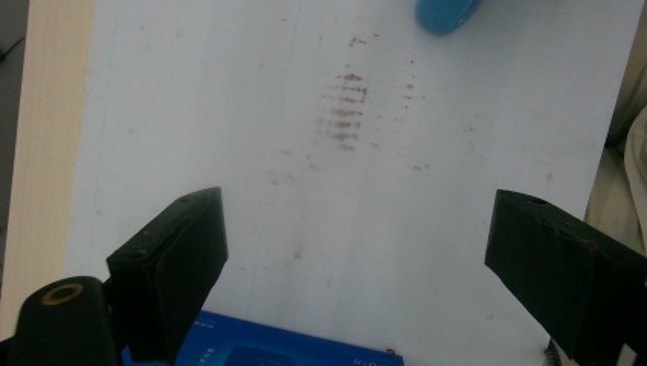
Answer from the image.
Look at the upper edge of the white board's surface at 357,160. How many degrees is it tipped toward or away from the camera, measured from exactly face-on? Toward the camera by 2 degrees.
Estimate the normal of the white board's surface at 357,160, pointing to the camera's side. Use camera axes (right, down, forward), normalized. [-0.07, 0.10, -0.99]
